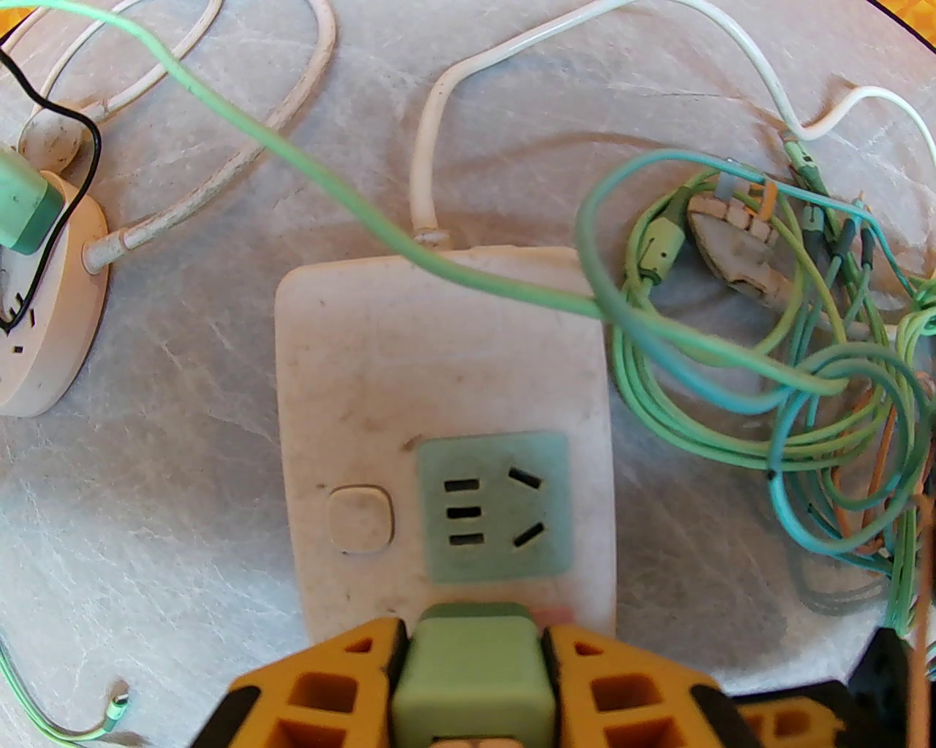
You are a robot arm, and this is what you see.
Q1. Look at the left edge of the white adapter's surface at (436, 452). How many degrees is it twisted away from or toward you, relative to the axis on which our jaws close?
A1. 1° away

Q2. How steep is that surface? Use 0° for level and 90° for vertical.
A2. 0°

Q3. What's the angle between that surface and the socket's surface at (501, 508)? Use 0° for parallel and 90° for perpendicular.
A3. 0°

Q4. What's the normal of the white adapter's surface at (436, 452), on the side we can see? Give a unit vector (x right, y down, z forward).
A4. (0.05, -0.09, -0.99)

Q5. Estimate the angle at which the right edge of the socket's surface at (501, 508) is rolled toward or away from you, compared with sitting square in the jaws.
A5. 1° toward

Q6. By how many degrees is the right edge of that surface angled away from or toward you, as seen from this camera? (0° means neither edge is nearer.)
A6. 7° away

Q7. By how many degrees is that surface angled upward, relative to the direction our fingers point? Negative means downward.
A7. 31

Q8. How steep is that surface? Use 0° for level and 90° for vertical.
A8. 1°

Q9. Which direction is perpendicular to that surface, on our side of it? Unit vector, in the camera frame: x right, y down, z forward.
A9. (0.05, -0.10, -0.99)

